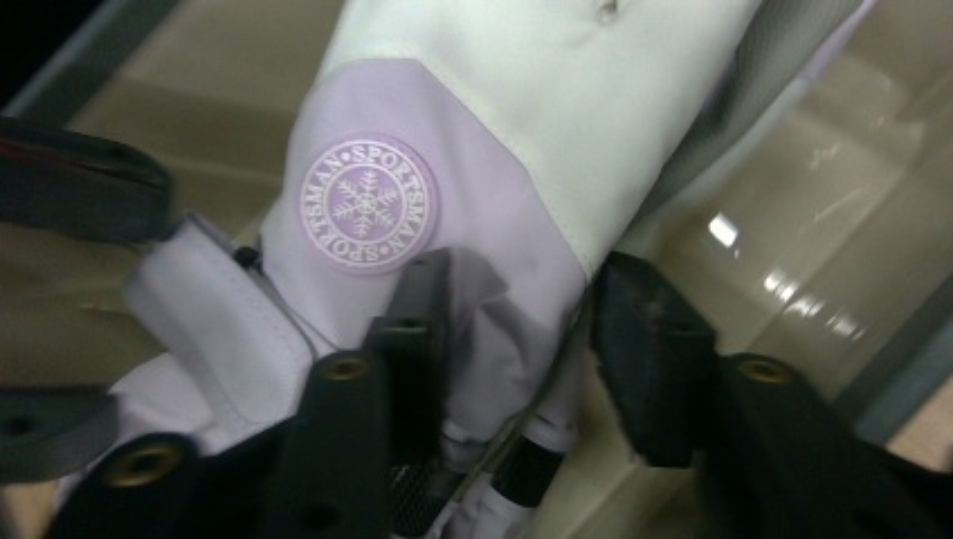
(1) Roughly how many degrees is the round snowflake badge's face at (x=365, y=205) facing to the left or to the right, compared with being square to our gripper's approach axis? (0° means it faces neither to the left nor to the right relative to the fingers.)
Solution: 0°
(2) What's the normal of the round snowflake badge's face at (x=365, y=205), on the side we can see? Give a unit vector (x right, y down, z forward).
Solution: (0.01, -0.02, -1.00)
